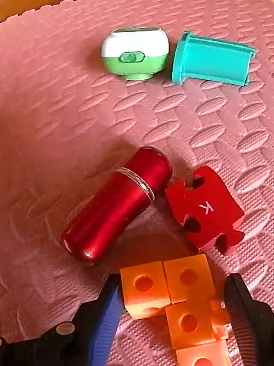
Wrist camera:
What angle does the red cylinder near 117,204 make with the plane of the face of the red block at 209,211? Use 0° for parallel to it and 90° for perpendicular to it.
0 deg
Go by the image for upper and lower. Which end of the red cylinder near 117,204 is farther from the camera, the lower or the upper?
the upper end
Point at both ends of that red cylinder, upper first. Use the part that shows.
164,155 and 72,255
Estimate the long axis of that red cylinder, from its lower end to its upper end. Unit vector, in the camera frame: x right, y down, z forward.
[0.65, -0.70, 0.30]
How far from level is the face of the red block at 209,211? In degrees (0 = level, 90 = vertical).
1 deg
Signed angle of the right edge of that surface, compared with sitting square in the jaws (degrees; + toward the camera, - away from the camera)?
1
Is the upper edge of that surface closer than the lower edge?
no
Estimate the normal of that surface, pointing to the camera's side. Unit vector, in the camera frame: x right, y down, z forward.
[-0.14, -0.50, -0.85]
